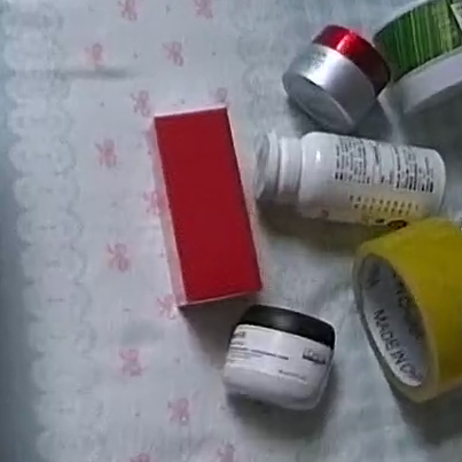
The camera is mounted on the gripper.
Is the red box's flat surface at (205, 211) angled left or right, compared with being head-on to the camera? right
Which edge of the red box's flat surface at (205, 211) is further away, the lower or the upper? upper
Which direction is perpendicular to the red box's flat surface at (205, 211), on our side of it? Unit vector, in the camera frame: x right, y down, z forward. x=0.19, y=-0.13, z=-0.97
